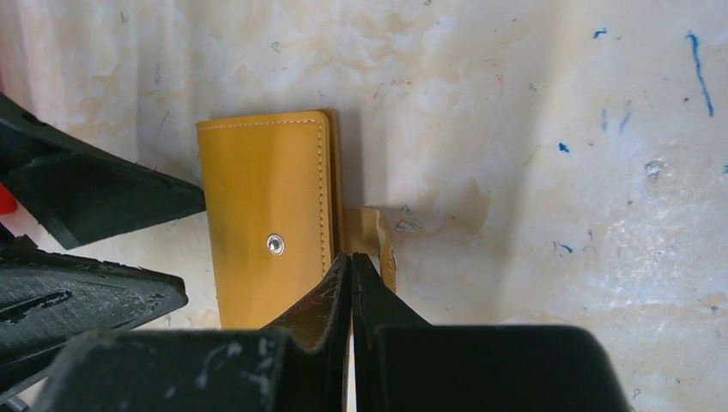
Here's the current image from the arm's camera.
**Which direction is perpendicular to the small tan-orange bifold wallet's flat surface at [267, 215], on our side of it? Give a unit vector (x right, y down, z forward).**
x=-0.45, y=0.17, z=-0.88

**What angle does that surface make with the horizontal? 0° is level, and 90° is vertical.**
2 degrees

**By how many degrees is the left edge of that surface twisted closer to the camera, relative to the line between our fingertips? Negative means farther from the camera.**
-27

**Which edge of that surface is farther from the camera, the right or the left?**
left

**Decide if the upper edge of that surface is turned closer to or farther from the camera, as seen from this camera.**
closer

